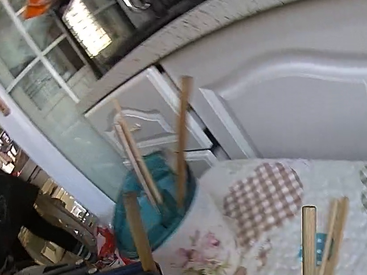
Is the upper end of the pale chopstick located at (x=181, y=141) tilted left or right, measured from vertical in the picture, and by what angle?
Right by 2°
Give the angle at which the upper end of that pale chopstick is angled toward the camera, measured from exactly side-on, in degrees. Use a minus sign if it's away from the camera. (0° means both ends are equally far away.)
29
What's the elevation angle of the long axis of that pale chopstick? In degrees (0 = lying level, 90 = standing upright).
53°
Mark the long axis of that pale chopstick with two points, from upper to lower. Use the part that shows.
(x=186, y=75) and (x=182, y=208)
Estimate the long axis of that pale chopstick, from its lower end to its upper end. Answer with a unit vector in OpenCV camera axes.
(0.01, -0.90, -0.44)
